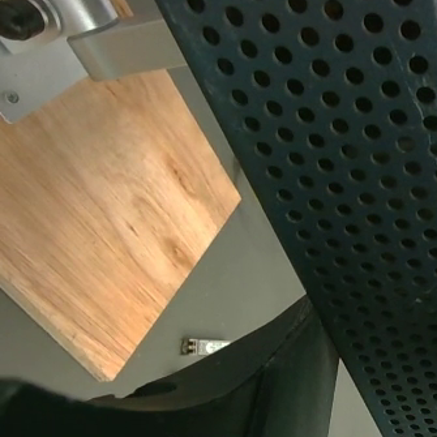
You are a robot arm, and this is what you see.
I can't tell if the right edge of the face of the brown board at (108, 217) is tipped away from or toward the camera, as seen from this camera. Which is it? Away
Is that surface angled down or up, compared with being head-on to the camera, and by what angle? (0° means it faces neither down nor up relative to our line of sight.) Up by 10 degrees
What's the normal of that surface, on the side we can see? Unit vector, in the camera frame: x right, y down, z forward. x=0.78, y=-0.13, z=-0.61
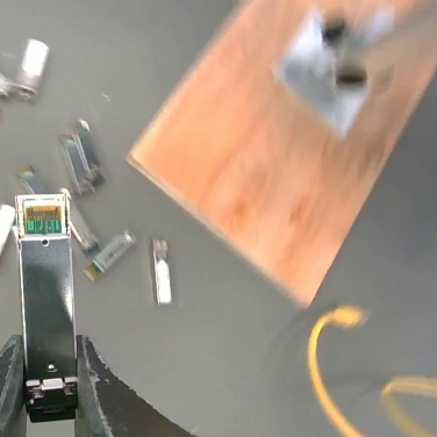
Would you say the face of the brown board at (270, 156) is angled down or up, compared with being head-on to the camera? Up
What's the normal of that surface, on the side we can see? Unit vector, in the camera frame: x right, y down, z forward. x=0.53, y=-0.24, z=-0.81
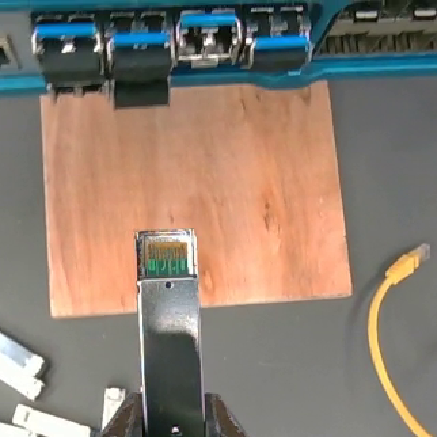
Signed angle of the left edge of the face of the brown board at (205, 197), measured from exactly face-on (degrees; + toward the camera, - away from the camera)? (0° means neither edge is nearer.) 5
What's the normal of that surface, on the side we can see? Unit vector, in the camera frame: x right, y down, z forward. x=0.11, y=-0.30, z=-0.95
